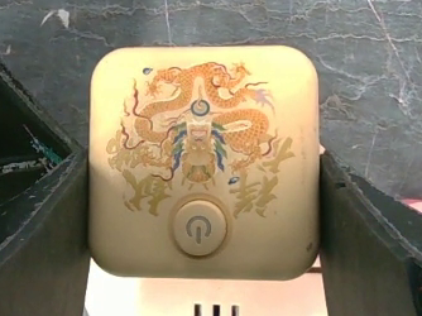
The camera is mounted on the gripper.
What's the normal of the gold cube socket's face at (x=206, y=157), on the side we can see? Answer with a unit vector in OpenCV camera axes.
x=-0.07, y=-0.02, z=-1.00
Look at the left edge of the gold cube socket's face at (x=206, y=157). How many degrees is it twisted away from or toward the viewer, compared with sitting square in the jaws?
Away by 4°.
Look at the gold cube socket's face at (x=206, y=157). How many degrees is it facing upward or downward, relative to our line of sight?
Up by 1°.
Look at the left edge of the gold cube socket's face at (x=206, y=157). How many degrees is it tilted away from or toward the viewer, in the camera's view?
Away by 5°.
